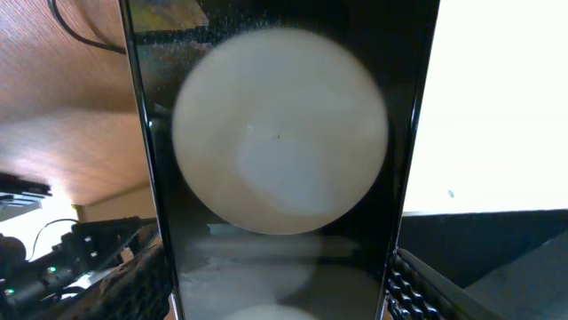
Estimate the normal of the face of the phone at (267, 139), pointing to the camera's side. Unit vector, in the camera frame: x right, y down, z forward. [0.01, 0.36, -0.93]
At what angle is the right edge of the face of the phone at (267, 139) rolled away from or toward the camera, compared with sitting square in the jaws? away by 1°
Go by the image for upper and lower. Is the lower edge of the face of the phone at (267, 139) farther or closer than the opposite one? farther
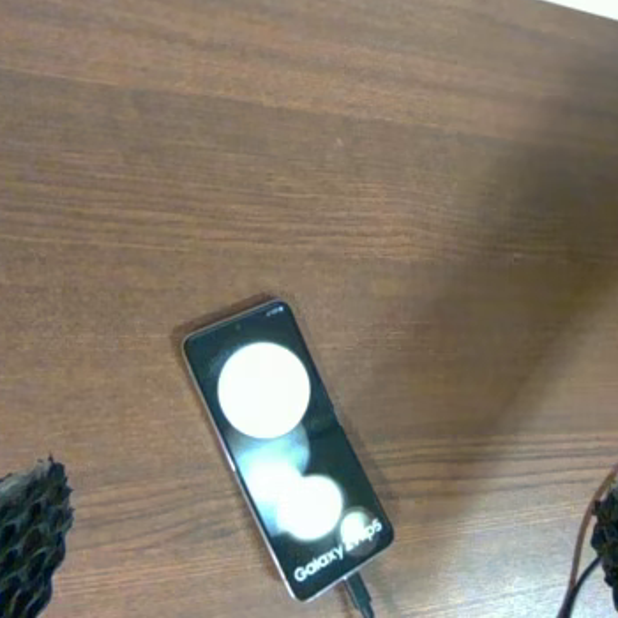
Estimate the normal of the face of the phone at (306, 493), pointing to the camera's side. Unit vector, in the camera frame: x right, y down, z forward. [0.29, -0.28, -0.92]
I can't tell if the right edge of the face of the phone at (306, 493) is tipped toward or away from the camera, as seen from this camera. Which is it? away
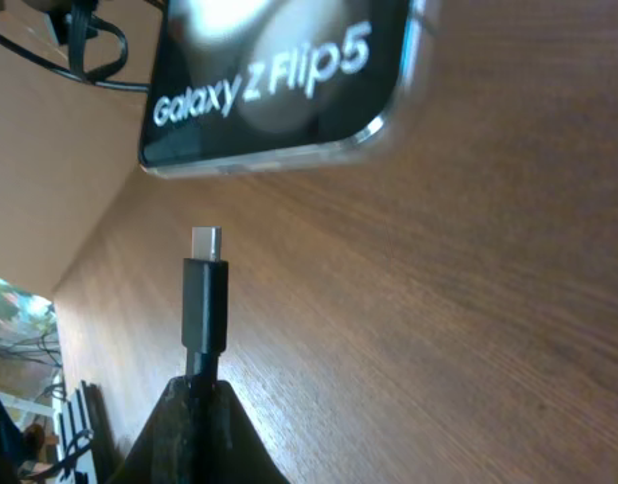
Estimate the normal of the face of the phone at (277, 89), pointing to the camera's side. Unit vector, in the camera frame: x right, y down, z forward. [-0.58, -0.15, -0.80]
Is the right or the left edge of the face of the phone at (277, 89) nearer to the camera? right
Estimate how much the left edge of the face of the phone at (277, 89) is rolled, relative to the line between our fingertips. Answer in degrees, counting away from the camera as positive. 48
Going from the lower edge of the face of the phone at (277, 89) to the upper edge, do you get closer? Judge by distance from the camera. no
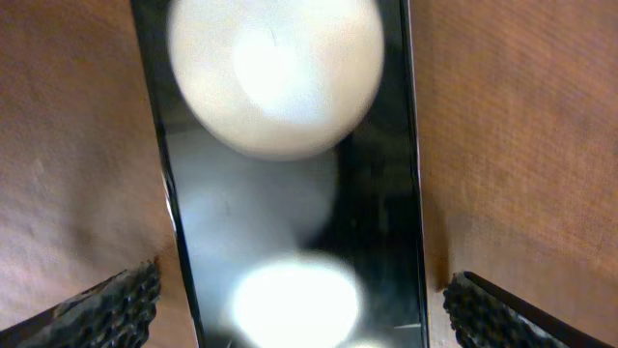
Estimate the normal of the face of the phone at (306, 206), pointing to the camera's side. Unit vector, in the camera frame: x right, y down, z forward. [0.05, 0.16, -0.99]
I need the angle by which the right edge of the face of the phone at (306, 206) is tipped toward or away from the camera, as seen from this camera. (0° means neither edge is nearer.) away by 2°
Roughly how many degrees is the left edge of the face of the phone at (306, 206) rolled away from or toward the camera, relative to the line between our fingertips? toward by 3°
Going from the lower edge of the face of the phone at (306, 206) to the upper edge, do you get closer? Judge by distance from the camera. yes
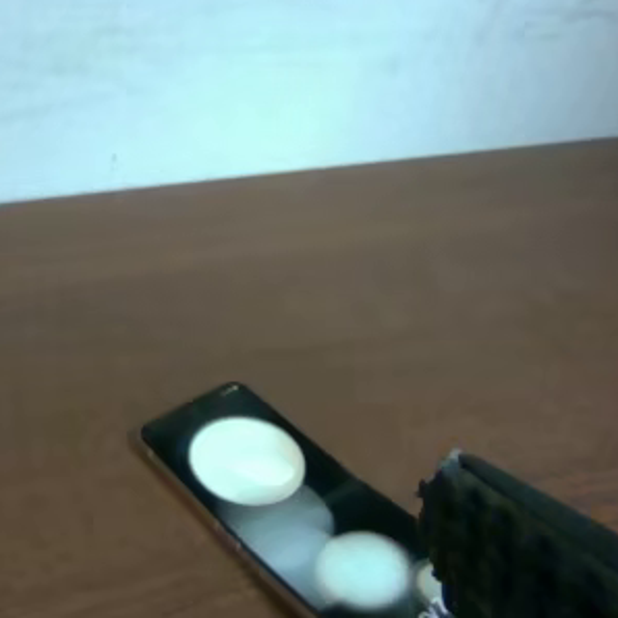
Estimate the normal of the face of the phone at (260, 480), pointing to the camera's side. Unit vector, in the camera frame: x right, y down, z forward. [0.09, -0.82, -0.56]
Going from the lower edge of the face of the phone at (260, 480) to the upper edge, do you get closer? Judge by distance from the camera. no
